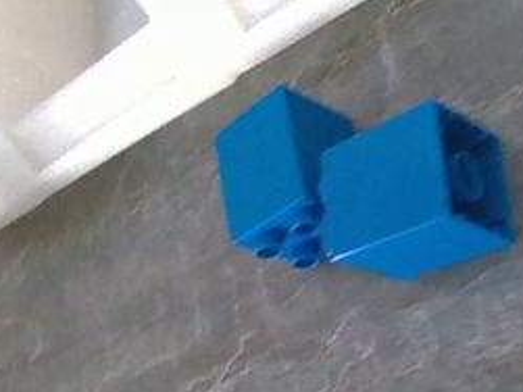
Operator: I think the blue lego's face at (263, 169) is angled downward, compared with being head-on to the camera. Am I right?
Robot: No
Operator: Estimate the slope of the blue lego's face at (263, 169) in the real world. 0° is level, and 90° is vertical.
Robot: 0 degrees
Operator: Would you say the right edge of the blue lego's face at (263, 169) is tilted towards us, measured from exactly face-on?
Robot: Yes
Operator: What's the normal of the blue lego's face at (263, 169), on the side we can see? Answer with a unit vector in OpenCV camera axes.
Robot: (-0.73, -0.24, -0.64)
